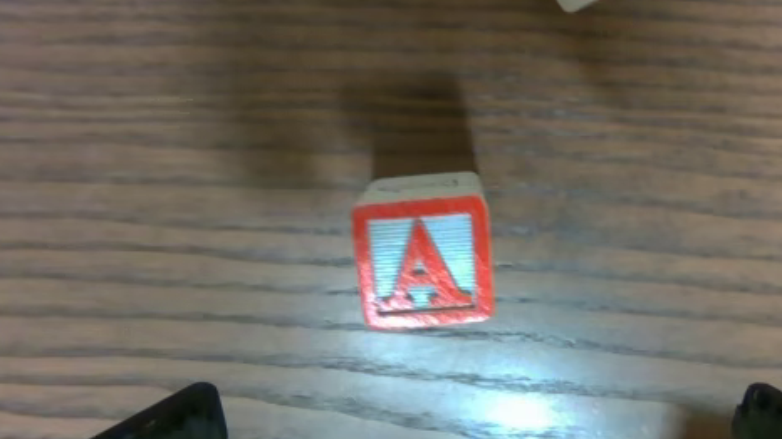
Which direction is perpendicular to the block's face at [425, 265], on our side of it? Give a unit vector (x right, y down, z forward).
[-0.11, 0.28, -0.95]
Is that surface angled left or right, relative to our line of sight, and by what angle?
left by 3 deg
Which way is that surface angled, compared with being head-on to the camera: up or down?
down
